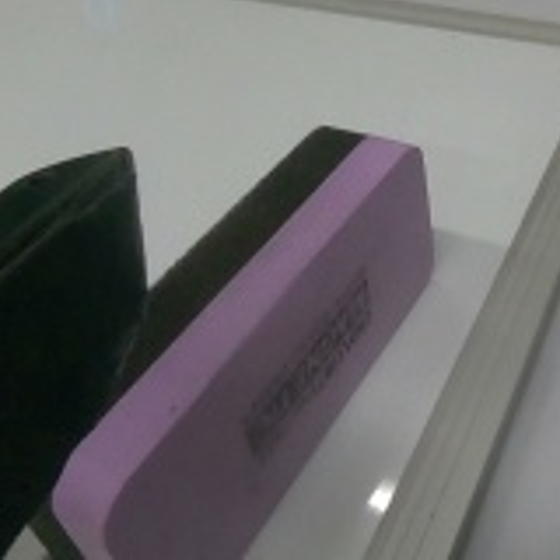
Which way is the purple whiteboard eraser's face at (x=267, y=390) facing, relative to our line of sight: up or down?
Down
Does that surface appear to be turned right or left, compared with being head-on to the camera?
Right
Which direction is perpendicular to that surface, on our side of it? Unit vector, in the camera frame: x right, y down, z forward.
x=0.78, y=0.27, z=-0.57
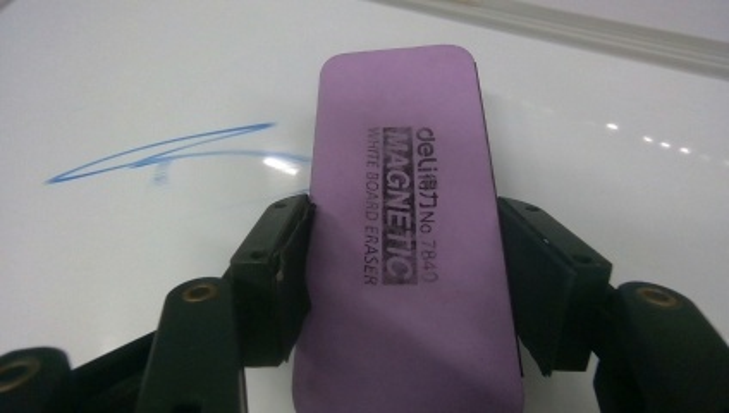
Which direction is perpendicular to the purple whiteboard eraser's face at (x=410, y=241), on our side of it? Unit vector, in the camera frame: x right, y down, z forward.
x=-0.13, y=-0.36, z=-0.92
